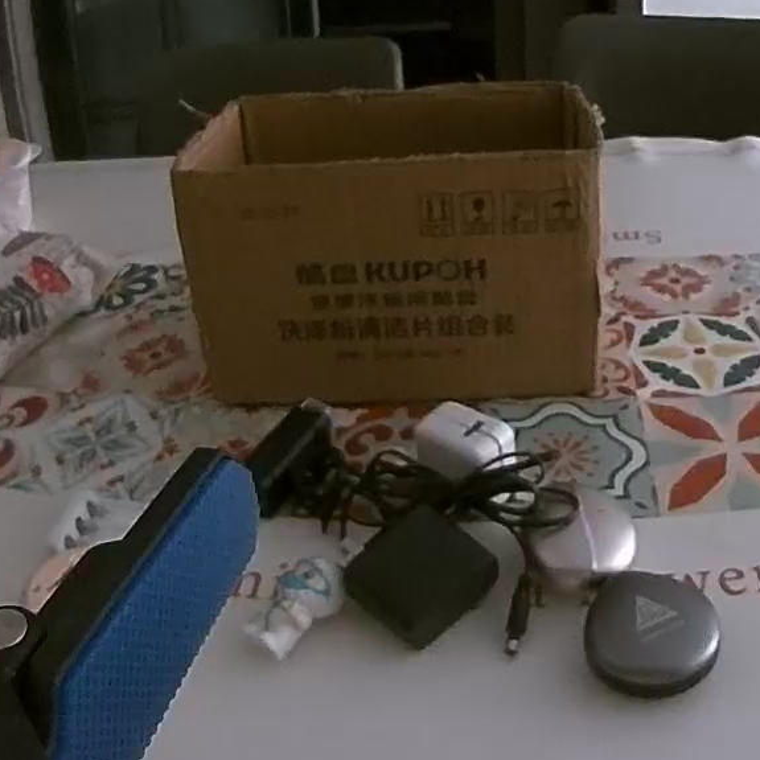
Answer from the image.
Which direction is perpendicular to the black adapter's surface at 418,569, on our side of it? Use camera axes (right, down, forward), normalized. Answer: x=-0.02, y=-0.63, z=-0.77
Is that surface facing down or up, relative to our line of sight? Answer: Up
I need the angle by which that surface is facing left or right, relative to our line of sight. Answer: 0°
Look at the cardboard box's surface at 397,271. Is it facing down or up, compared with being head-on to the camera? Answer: Down
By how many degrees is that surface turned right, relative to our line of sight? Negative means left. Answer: -5
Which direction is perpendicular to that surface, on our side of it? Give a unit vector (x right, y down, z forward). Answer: x=-0.08, y=0.58, z=-0.81
